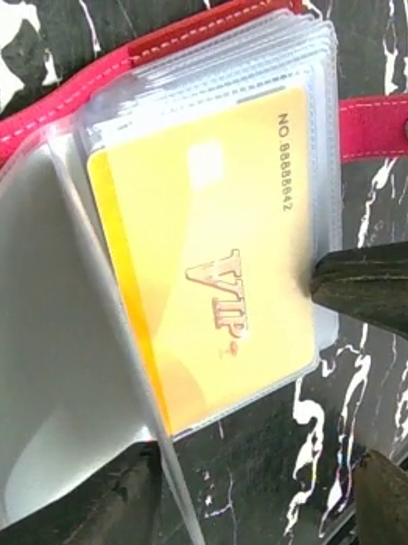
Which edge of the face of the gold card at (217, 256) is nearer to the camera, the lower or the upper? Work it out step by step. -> Normal (right, down, forward): [0.51, 0.42, -0.75]
Result: the upper edge
